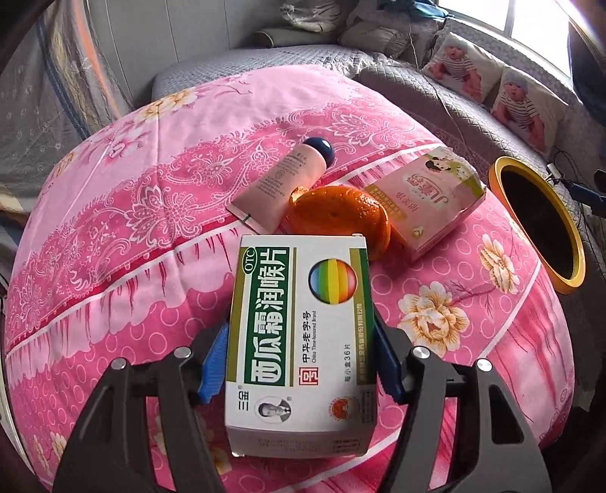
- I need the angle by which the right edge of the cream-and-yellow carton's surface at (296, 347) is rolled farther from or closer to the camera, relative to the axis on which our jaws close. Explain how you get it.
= Normal (right, down, forward): x=0.00, y=-0.52, z=-0.85
Line between the fingertips: x=1.00, y=0.01, z=0.01
Result: 1 degree closer to the camera.
